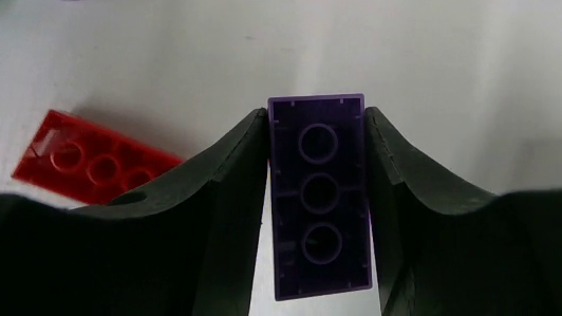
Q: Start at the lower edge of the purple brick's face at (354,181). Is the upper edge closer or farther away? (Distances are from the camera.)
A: closer
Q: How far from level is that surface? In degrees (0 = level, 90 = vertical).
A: 9 degrees
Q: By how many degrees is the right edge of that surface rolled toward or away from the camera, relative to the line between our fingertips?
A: 7 degrees away
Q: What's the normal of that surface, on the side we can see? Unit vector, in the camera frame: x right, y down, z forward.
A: [-0.02, 0.09, -1.00]
